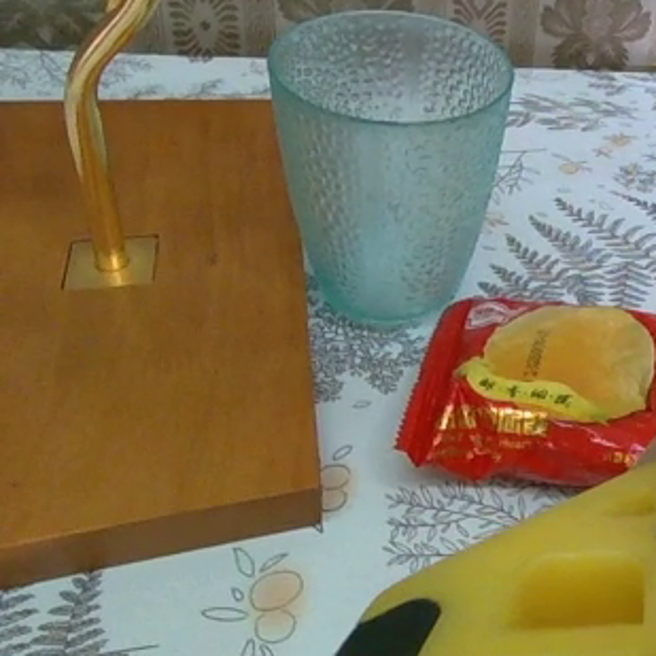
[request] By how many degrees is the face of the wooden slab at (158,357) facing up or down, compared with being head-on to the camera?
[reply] 43 degrees up
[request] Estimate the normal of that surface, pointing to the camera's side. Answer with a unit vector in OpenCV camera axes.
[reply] [-0.05, -0.69, -0.72]
